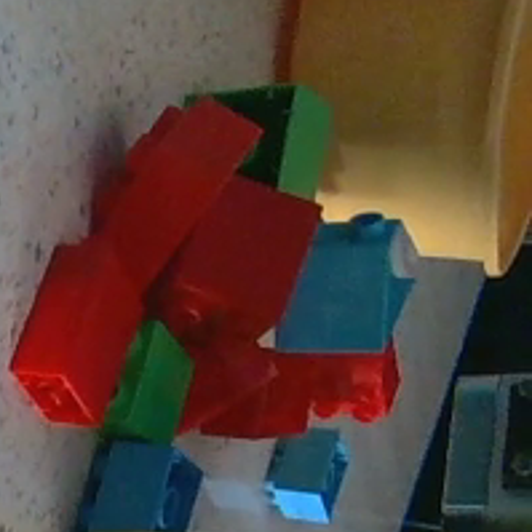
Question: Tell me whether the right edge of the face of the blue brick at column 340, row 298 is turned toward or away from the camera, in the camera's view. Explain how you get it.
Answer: Normal (right, down, forward): [-0.23, 0.45, -0.86]
Result: toward the camera

